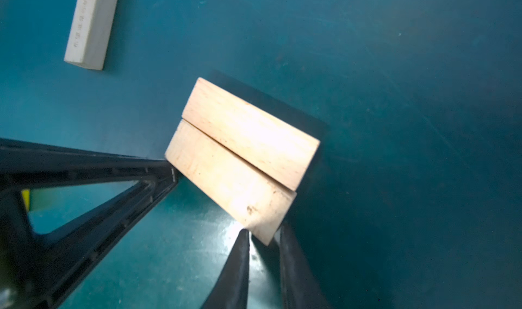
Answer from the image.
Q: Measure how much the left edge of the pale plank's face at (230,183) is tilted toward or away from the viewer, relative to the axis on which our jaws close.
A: 18 degrees away.
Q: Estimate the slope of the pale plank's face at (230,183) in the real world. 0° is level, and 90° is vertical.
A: 2 degrees.
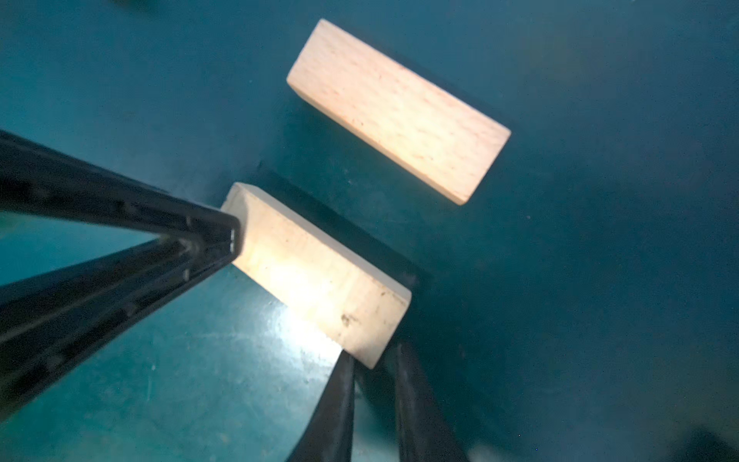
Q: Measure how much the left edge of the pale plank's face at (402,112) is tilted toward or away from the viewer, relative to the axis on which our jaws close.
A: 10 degrees away.
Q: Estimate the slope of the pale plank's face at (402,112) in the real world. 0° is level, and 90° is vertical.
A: 1 degree.
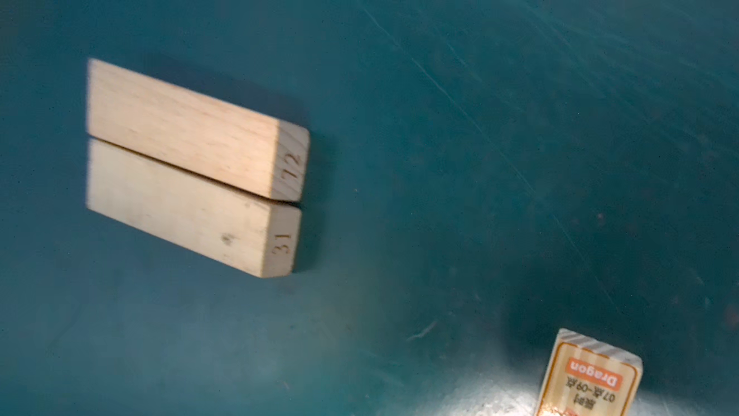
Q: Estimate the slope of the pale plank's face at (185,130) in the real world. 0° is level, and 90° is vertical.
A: 1 degree.
